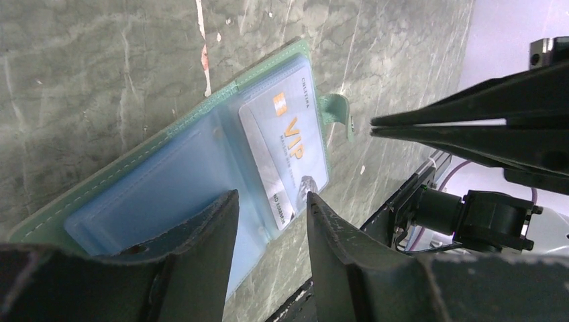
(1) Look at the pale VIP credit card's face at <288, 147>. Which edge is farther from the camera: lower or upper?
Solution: lower
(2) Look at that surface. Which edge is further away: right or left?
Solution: right
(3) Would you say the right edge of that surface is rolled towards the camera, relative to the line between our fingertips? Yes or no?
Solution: no
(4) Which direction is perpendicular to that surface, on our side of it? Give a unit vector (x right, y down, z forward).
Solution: x=0.75, y=0.24, z=-0.62
